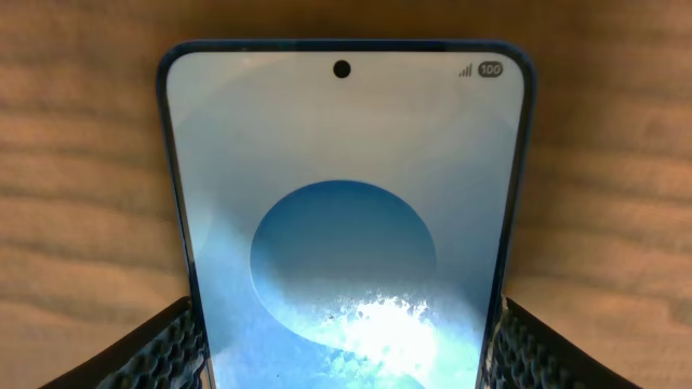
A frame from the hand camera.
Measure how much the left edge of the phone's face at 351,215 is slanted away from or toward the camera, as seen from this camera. 1° away
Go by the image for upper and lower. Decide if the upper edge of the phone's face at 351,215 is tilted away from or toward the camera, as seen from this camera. toward
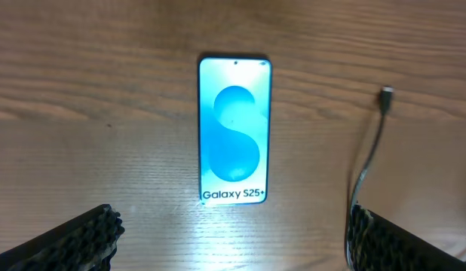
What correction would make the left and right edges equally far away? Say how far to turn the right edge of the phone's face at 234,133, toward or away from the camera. turn it 9° toward the camera
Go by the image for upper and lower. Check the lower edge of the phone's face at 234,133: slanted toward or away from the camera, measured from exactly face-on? away
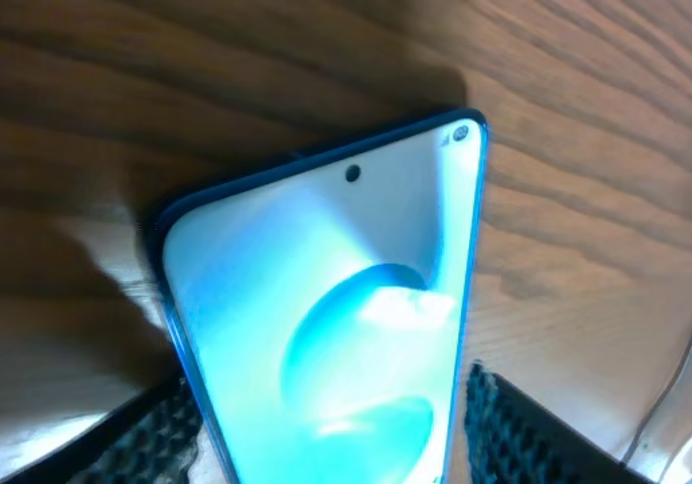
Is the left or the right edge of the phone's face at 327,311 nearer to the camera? left
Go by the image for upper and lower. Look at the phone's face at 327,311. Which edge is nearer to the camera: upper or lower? upper
